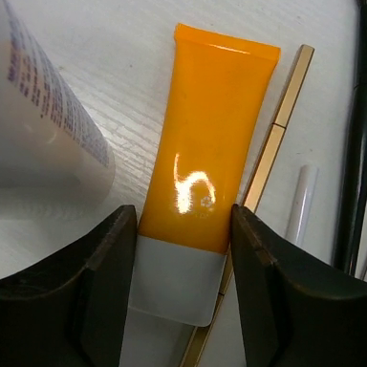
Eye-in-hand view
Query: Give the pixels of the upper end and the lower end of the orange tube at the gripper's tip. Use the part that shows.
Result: column 227, row 34 and column 164, row 318
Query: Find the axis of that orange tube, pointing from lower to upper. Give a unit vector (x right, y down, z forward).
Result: x=0.22, y=-0.98, z=0.03
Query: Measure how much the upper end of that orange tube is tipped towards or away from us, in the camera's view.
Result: away from us by 4 deg
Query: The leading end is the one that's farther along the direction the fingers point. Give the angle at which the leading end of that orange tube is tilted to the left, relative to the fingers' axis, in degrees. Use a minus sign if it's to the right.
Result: -16
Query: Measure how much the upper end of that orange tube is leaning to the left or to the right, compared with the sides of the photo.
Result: to the right by 13 deg
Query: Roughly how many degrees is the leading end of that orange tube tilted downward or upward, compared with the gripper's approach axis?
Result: upward by 36 deg
